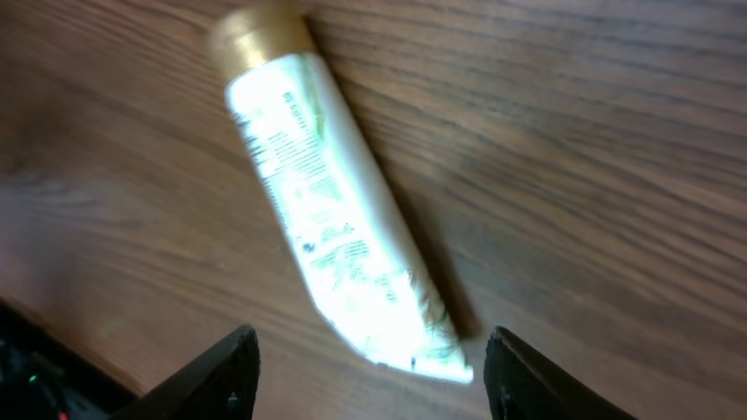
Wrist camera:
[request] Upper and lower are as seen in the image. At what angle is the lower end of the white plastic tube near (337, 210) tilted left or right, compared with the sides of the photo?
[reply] 26° right.
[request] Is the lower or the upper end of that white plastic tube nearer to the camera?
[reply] Upper.
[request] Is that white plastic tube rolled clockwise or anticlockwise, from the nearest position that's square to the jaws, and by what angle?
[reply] 25° anticlockwise.
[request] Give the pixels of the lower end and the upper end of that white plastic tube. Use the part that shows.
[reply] (431, 402) and (241, 11)
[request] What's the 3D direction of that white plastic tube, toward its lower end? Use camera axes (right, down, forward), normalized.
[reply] (0.41, 0.88, 0.22)
